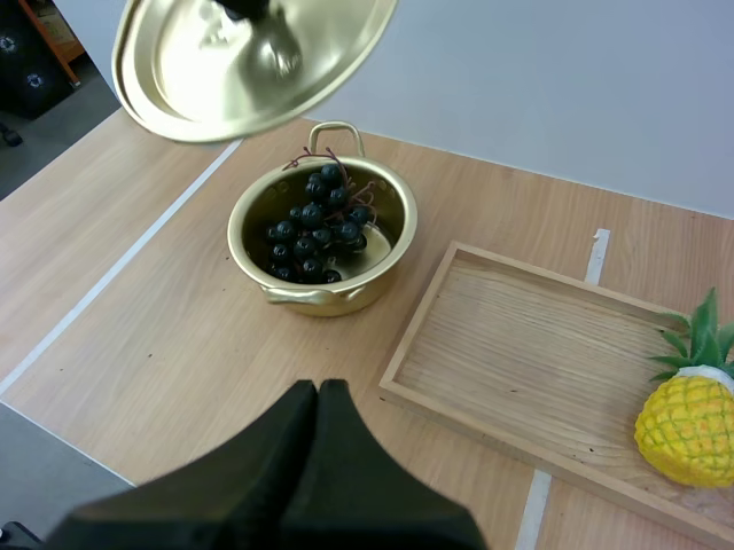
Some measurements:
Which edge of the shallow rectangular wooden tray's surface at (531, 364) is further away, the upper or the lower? the upper edge
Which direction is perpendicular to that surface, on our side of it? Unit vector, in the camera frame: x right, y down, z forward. [-0.09, -0.58, -0.81]
